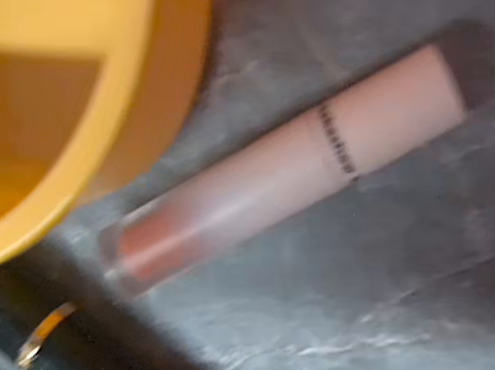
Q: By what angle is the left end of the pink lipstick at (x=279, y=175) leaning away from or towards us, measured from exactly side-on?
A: Away from us by 15°.
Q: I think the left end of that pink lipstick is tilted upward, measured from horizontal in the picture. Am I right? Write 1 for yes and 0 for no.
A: 0
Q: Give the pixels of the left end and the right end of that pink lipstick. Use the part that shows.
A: (x=106, y=269) and (x=455, y=80)
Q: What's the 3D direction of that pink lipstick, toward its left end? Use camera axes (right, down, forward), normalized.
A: x=-0.85, y=0.44, z=0.29
